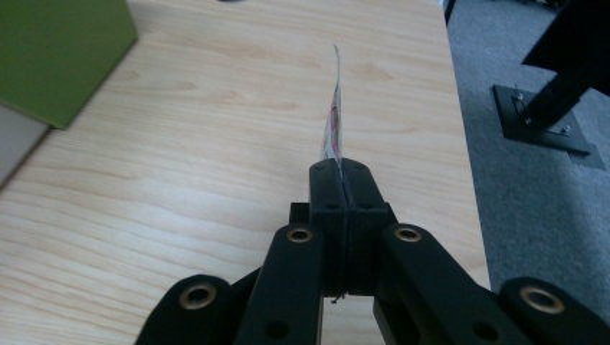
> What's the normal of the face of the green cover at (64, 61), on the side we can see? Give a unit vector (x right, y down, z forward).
(0.99, 0.15, 0.00)
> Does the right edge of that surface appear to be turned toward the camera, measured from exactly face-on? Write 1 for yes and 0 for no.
0
